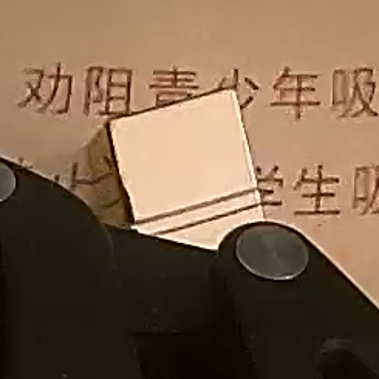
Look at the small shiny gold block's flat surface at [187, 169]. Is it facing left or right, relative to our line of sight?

right

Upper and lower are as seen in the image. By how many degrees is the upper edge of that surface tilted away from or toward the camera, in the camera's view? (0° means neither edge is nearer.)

away from the camera by 8 degrees

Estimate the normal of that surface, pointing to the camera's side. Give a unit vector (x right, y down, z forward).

[0.19, -0.11, -0.98]

